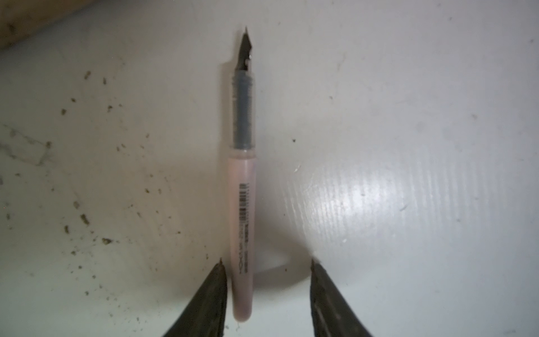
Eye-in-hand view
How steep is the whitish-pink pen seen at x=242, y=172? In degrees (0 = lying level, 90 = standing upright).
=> 2°
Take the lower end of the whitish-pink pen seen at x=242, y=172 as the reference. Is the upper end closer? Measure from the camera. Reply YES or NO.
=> YES
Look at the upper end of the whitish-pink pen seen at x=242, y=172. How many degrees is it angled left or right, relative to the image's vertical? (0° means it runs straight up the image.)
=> 0°
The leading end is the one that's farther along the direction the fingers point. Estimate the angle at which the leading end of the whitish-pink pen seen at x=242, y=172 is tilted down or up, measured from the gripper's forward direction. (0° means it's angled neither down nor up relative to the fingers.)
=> 75° up
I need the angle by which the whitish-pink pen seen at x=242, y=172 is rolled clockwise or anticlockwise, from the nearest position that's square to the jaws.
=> 2° clockwise
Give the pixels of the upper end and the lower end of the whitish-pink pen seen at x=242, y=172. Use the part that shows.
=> x=243, y=27 and x=241, y=321
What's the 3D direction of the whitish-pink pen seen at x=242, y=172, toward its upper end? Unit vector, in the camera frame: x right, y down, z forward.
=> (0.03, -0.98, -0.20)
